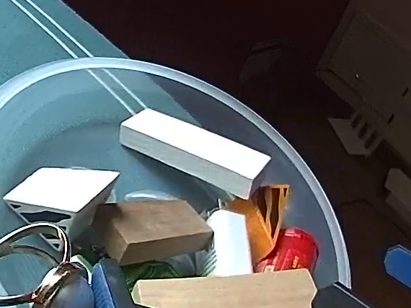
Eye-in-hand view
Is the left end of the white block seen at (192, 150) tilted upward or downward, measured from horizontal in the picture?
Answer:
up
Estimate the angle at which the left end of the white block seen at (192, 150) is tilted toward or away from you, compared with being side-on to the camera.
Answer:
23° away
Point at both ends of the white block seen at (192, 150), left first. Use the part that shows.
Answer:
(122, 121) and (261, 180)
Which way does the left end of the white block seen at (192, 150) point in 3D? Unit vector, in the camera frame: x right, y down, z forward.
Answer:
(-0.86, -0.36, 0.36)
